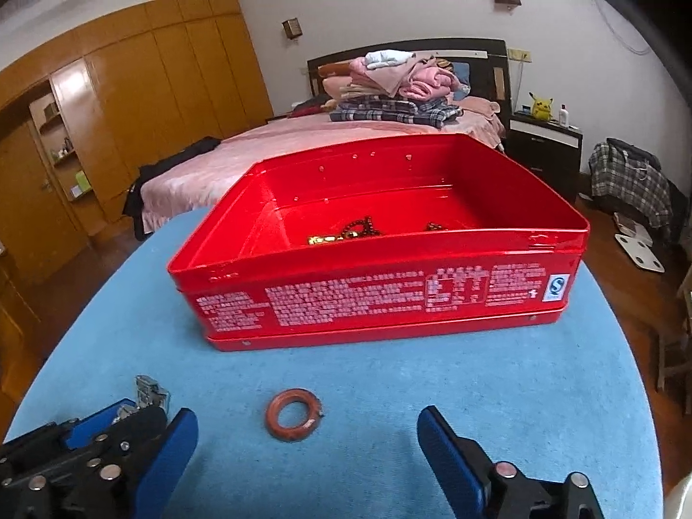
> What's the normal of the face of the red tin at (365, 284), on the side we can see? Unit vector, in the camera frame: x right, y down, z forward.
[-0.01, 0.55, -0.84]
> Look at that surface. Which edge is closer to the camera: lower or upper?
Upper
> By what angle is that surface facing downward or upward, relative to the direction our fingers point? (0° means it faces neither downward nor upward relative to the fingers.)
32 deg down
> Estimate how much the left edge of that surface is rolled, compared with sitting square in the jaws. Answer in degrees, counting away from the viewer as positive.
6
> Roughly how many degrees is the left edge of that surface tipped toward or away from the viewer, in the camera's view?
3 deg toward
